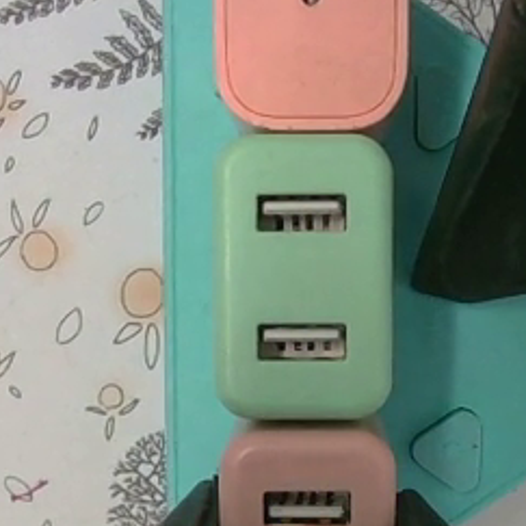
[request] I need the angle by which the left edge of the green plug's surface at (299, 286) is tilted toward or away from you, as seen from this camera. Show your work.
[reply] Normal (right, down, forward): x=-0.06, y=-0.06, z=-1.00
Result: Away from me by 1 degree.
